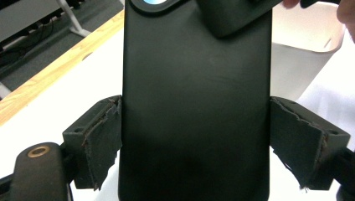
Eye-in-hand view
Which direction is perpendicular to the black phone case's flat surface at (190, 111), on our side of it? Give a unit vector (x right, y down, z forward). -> x=0.00, y=-0.07, z=-1.00
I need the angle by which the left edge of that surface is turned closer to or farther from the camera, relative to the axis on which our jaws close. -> 0°
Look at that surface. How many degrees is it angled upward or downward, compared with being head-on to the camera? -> 0°
